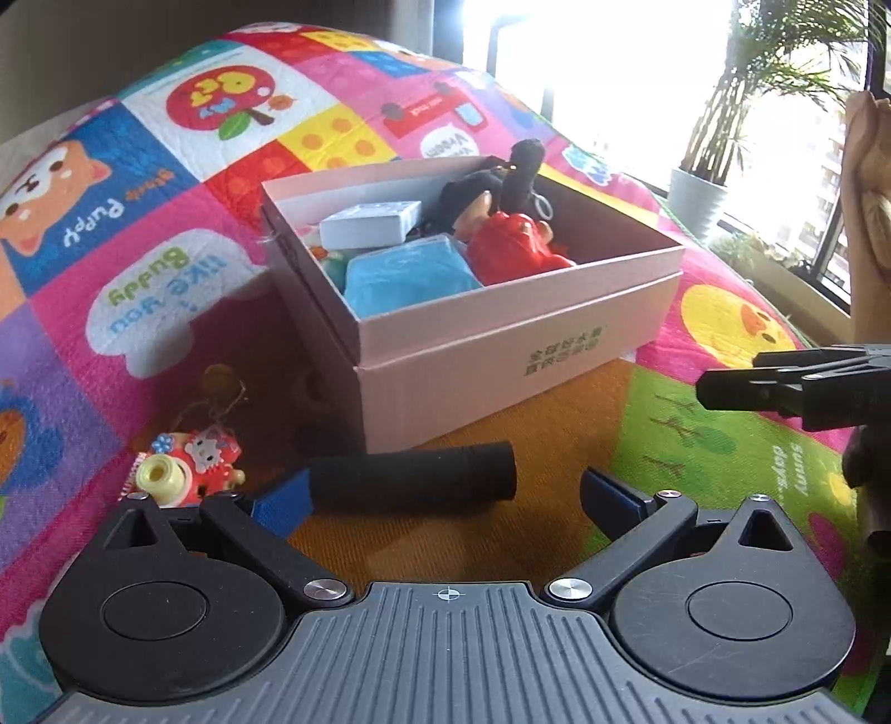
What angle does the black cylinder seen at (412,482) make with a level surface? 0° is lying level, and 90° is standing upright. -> 3 degrees
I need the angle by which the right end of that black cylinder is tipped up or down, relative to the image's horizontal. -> up by 5 degrees
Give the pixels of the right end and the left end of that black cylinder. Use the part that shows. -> (515,471) and (309,488)
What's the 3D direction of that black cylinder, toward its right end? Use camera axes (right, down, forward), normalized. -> (0.99, -0.07, 0.10)
